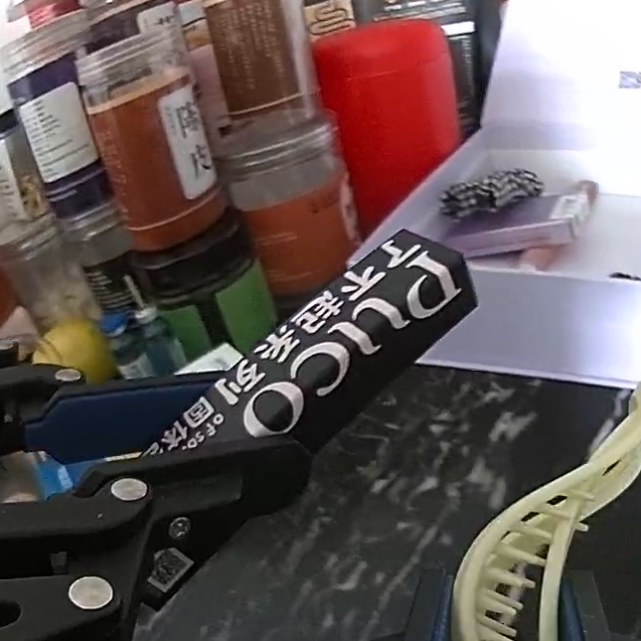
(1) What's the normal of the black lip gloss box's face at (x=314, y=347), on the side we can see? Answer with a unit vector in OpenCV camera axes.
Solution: x=-0.36, y=-0.68, z=-0.64
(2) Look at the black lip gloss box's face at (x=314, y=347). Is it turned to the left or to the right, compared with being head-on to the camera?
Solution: to the left
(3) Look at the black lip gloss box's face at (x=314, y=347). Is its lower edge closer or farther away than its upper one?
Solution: closer
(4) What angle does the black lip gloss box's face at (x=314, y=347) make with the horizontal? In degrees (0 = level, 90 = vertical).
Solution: 12 deg
